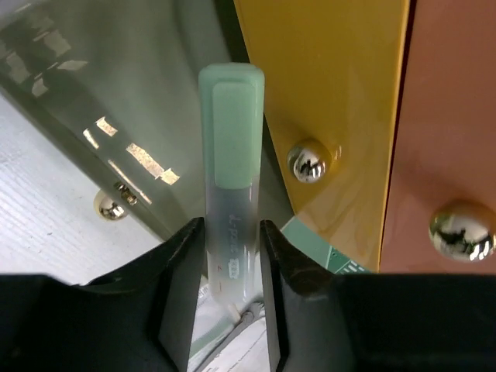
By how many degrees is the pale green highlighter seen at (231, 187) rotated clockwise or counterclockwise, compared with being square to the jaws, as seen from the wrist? 2 degrees CW.
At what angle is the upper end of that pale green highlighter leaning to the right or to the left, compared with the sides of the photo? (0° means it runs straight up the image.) 0 degrees.
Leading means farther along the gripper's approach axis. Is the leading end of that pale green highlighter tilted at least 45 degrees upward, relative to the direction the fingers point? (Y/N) Y
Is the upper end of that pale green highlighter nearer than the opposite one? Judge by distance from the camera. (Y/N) Y
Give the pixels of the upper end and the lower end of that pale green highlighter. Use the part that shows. (232, 63) and (230, 311)
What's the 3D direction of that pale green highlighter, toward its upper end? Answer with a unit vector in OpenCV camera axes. [0.03, -0.87, -0.50]
